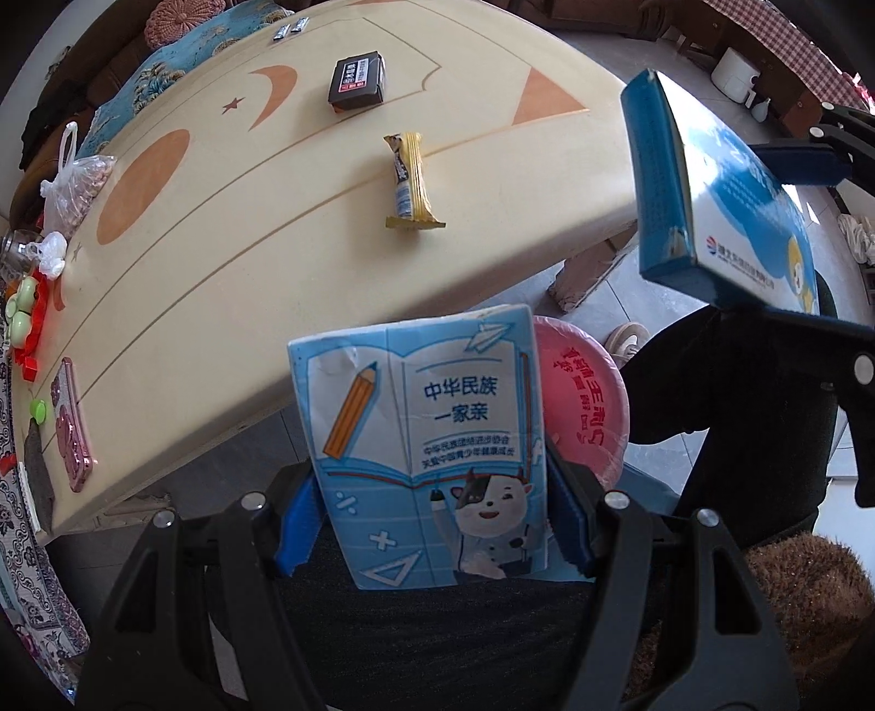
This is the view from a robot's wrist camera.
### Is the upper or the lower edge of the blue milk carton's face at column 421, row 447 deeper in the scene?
The lower edge

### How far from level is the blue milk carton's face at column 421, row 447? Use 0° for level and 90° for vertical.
18°

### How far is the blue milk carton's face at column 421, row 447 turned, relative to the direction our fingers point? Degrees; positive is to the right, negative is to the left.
-1

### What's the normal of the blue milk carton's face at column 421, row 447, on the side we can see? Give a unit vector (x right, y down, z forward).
x=-0.01, y=0.10, z=-0.99

